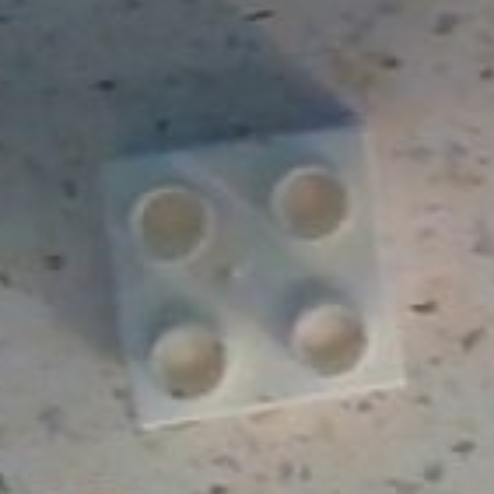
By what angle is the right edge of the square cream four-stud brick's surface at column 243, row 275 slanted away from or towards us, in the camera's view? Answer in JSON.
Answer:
{"direction": "towards", "degrees": 3}
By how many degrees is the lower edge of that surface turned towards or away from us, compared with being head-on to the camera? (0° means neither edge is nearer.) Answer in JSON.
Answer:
{"direction": "away", "degrees": 9}
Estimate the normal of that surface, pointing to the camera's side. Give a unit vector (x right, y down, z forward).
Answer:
(-0.05, 0.14, -0.99)
